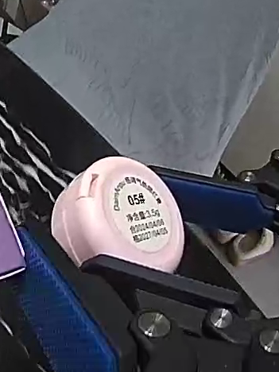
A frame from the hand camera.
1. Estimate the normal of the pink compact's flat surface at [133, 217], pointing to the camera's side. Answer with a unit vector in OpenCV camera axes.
(0.64, -0.48, -0.60)
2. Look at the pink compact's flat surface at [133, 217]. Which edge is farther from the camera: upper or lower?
upper
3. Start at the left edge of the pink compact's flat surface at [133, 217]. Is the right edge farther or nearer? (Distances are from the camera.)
farther
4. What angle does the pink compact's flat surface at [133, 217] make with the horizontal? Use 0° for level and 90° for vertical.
11°
